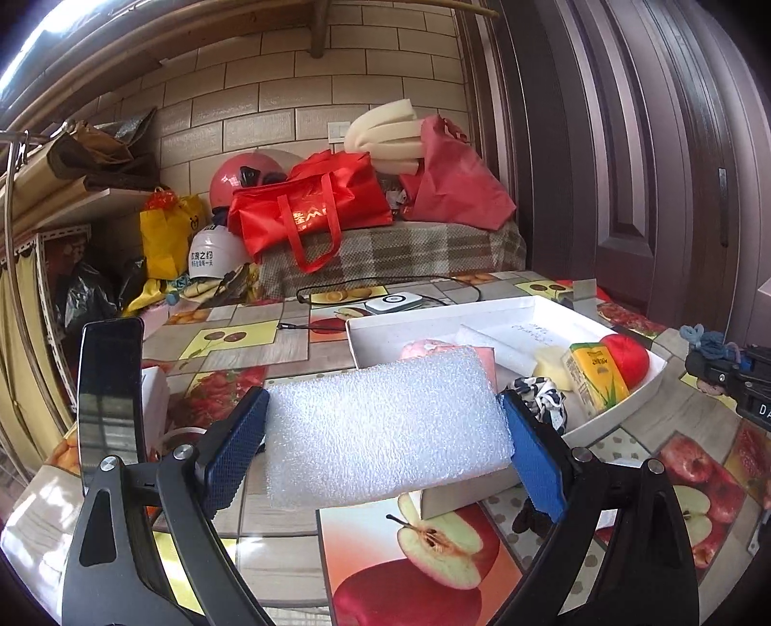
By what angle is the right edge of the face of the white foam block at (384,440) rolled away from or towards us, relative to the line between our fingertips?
5 degrees towards.
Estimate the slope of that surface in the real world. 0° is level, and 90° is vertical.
33 degrees.
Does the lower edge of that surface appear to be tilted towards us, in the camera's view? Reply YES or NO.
YES
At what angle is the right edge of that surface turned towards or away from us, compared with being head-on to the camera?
4 degrees towards.
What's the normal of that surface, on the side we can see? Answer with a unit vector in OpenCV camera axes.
x=-0.06, y=-0.59, z=-0.80
